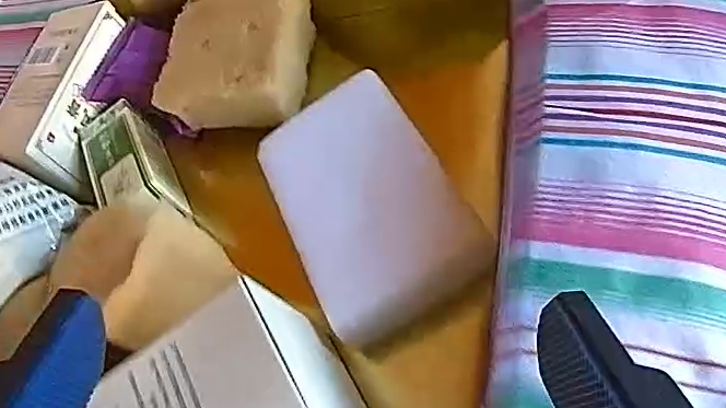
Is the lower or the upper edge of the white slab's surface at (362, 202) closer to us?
lower
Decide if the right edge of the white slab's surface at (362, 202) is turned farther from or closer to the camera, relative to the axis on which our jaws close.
closer
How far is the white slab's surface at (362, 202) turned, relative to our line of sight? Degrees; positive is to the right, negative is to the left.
-28
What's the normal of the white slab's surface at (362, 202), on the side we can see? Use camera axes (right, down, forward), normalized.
x=-0.40, y=-0.49, z=-0.77
